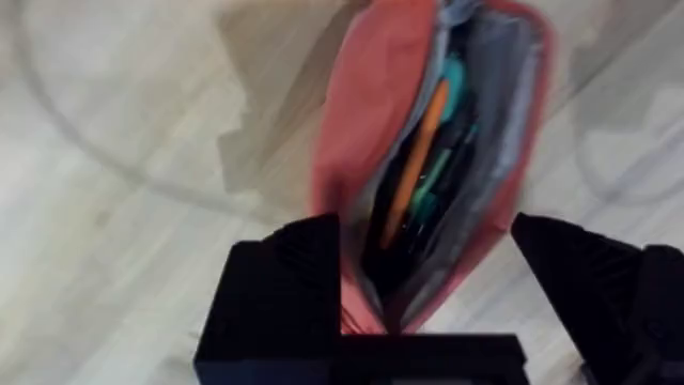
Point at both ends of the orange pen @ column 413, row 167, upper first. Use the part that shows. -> column 445, row 80 and column 383, row 248
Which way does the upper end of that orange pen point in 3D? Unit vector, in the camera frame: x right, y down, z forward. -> (0.26, -0.89, -0.38)
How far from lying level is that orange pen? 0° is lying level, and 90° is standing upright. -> 2 degrees.
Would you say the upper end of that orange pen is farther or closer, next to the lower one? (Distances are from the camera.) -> Closer.
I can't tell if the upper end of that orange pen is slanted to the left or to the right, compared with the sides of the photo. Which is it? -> Right.
